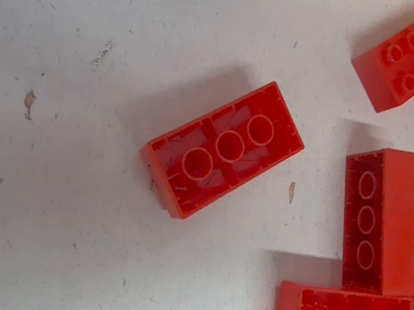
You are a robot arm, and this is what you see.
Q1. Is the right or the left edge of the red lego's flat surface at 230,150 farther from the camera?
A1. The right edge

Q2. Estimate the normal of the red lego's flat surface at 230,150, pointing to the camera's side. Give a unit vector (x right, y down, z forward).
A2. x=0.26, y=-0.10, z=-0.96

